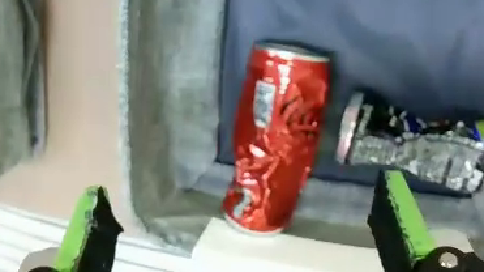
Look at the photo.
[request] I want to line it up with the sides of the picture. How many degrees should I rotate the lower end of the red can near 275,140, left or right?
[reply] Turn it 12° right
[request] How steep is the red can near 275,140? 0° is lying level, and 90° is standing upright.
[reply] 4°
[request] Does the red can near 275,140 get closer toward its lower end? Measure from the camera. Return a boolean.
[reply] False
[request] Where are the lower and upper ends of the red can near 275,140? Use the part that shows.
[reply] 254,232 and 294,48
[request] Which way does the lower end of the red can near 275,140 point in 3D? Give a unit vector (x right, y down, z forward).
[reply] [-0.19, 0.95, 0.26]
